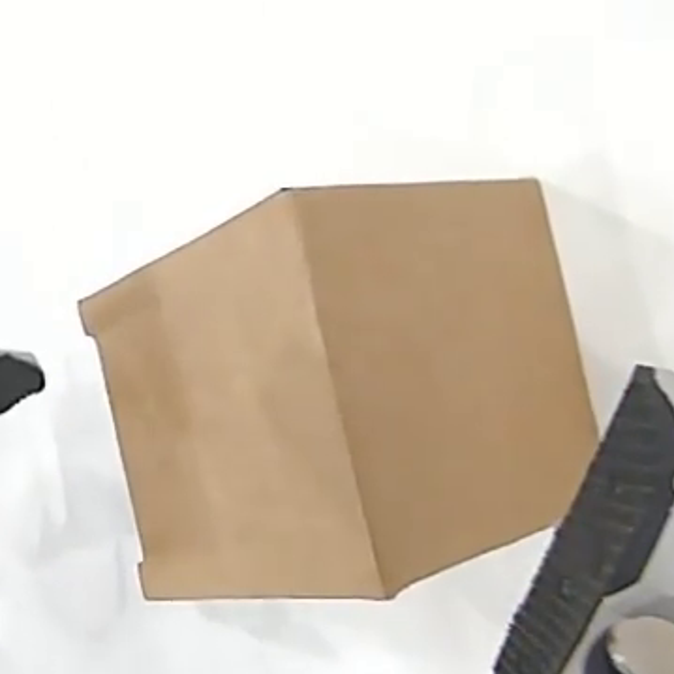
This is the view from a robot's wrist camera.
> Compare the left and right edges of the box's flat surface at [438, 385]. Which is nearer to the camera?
The left edge.
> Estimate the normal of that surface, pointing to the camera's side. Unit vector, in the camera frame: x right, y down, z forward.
[0.63, -0.20, -0.75]
